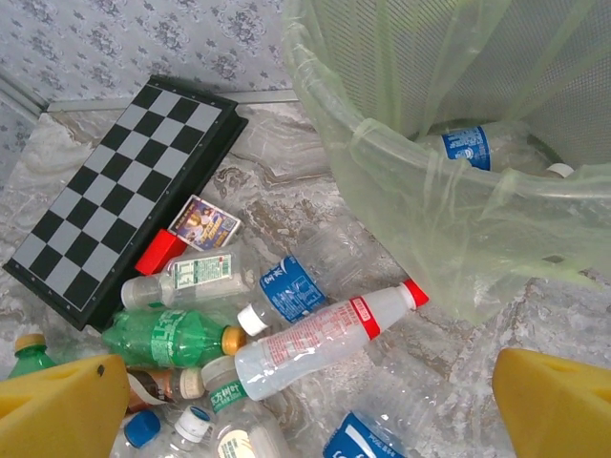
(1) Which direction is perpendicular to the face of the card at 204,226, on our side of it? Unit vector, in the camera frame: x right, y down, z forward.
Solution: (-0.23, -0.37, -0.90)
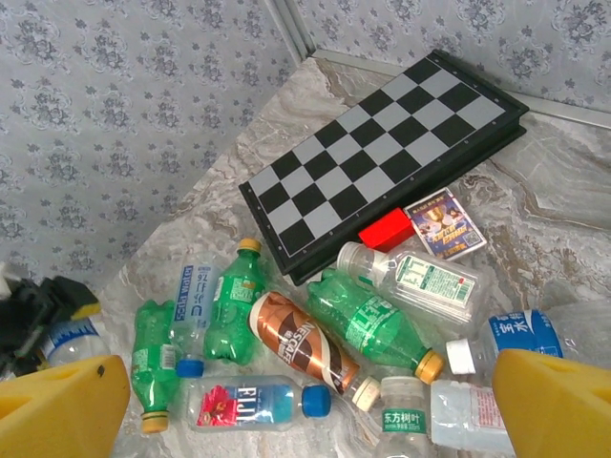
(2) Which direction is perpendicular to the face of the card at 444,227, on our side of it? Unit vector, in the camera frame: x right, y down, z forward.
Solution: (-0.38, -0.46, -0.80)
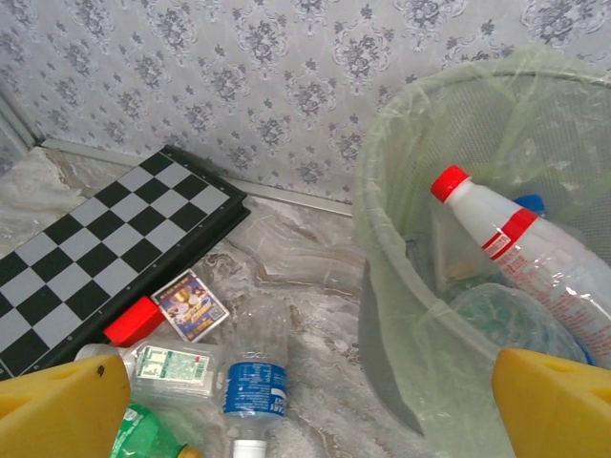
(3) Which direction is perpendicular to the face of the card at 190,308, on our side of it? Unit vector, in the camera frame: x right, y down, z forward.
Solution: (0.00, -0.58, -0.81)
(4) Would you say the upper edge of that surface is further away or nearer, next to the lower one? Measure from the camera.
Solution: further away
